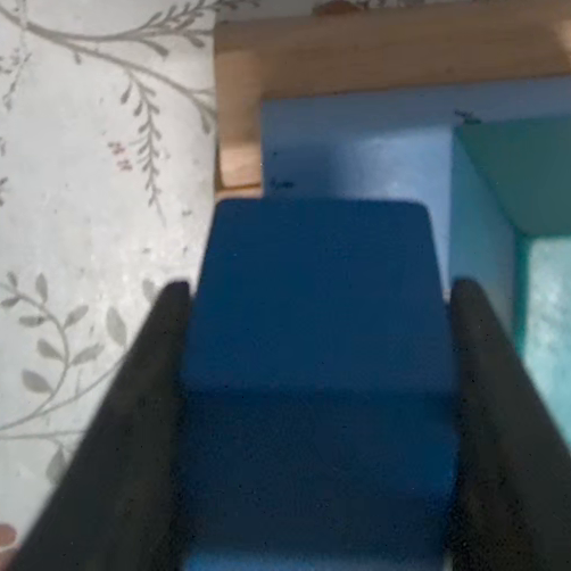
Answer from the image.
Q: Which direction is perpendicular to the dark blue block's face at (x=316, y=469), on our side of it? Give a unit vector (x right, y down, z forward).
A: [-0.11, 0.51, -0.85]
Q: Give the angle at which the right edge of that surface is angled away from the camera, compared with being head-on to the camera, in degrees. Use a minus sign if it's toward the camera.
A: -5
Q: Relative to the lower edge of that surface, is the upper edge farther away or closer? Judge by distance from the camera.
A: Closer
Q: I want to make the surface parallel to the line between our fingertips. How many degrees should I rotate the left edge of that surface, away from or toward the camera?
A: Turn it toward the camera by 5°
